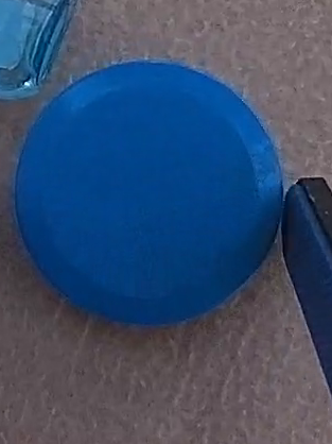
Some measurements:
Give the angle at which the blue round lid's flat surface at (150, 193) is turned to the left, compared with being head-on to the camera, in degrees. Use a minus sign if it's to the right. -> -1
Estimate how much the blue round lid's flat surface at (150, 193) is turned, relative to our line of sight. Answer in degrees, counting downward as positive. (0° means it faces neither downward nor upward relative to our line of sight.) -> 2
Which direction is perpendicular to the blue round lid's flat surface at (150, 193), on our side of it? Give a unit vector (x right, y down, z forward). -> (0.04, 0.08, -1.00)
